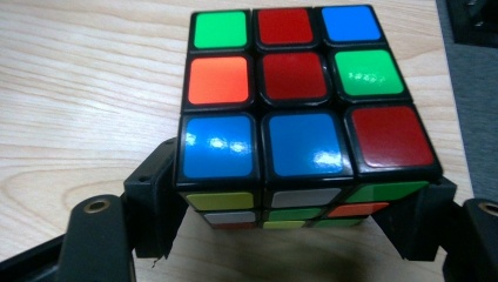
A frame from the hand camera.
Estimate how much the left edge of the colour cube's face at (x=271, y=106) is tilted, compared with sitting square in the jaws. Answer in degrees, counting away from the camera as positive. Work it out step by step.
Normal (right, down, forward): x=-0.01, y=-0.43, z=-0.90
Line between the fingertips: x=1.00, y=0.01, z=0.01
Result: 1
